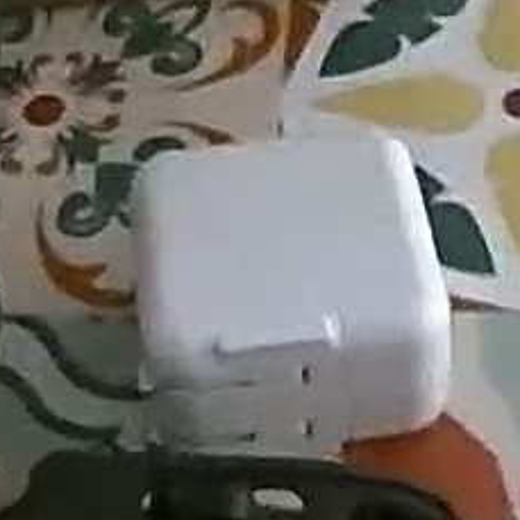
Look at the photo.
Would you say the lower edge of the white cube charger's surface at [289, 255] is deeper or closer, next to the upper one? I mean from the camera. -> closer
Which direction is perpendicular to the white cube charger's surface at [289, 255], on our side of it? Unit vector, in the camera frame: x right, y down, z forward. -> [-0.04, -0.66, -0.75]
